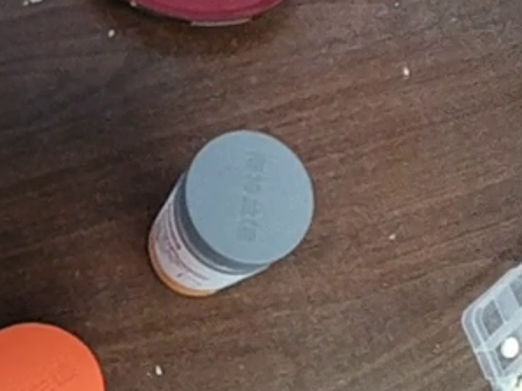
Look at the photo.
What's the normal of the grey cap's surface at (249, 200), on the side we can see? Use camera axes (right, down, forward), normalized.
(0.29, -0.25, -0.92)
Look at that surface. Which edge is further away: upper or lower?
The upper edge
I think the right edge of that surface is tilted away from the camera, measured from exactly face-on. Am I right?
Yep
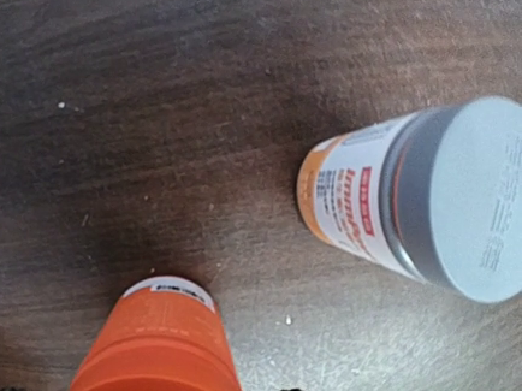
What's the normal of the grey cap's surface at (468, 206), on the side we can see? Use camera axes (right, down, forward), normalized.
(0.17, 0.05, -0.98)
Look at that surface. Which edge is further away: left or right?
The right edge
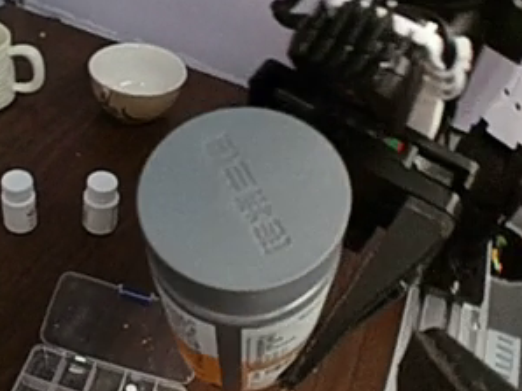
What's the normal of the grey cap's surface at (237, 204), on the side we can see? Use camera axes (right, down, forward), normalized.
(-0.01, -0.45, -0.89)
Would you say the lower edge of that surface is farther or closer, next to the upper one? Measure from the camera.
Closer
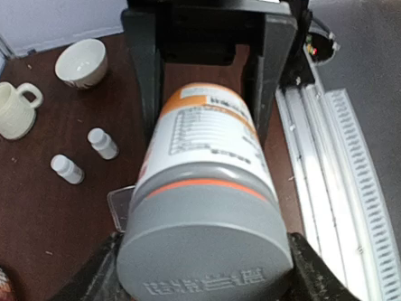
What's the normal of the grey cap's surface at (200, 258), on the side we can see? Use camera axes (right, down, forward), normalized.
(-0.02, 0.45, -0.89)
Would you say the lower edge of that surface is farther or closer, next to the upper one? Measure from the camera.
Farther
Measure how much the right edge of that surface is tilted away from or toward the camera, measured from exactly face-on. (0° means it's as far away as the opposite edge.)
Toward the camera by 2°
